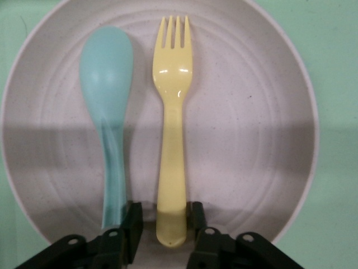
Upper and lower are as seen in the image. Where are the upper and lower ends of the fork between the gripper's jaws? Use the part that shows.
(173,15) and (171,247)
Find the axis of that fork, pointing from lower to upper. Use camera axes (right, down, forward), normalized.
x=0.01, y=-1.00, z=-0.05
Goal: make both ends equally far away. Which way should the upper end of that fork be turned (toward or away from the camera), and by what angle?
Turn it away from the camera by 3 degrees
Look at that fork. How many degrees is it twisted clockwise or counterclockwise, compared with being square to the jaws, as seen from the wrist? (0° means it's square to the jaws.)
Clockwise by 1 degree
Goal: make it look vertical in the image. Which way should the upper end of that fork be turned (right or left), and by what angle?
0 degrees
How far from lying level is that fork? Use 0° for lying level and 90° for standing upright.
2 degrees
